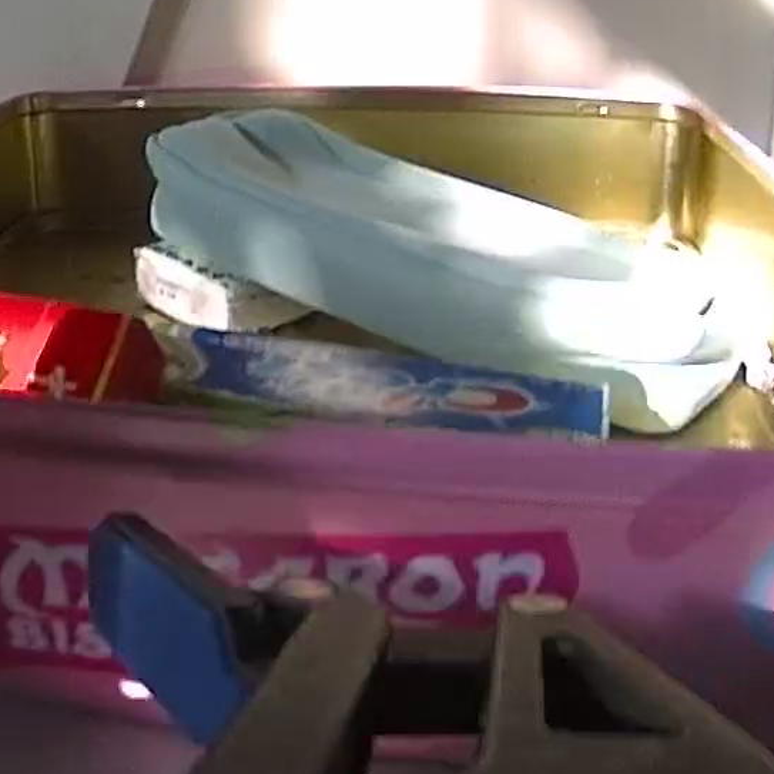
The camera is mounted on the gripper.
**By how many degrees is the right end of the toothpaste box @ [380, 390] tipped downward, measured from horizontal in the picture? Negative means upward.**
7

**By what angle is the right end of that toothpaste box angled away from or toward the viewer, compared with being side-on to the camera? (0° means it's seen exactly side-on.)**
toward the viewer by 3 degrees

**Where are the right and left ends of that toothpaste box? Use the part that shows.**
[609, 416] and [148, 362]

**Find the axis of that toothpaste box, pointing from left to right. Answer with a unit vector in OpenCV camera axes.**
(0.99, 0.12, -0.05)

